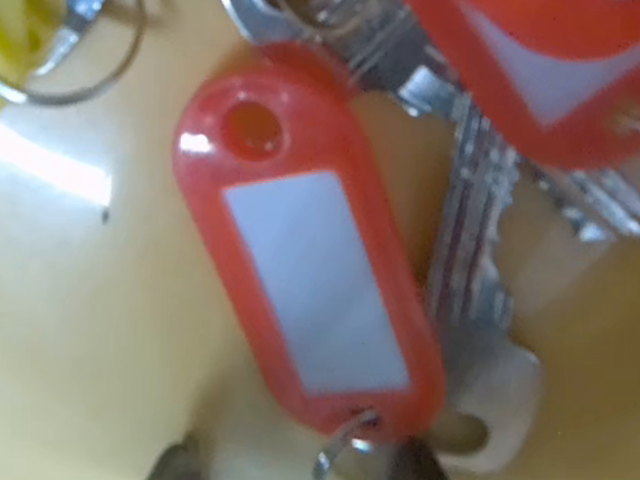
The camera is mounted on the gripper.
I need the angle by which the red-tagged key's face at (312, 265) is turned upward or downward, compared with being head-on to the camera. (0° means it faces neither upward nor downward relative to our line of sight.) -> 36 deg downward
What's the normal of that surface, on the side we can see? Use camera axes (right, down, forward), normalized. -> (-0.06, 0.57, -0.82)
